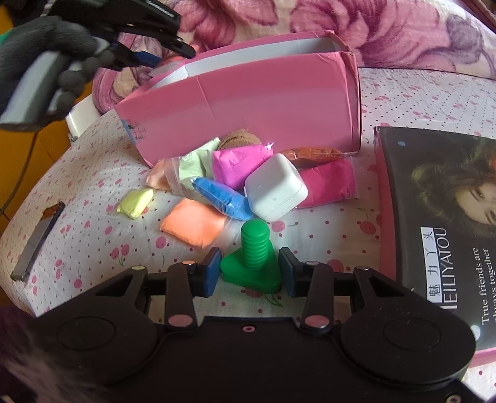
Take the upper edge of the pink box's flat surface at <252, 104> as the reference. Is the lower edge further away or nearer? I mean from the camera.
Further away.

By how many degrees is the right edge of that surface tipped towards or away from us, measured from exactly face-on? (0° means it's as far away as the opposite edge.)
13° towards.

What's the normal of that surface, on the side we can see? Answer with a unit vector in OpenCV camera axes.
[-0.23, 0.74, -0.64]

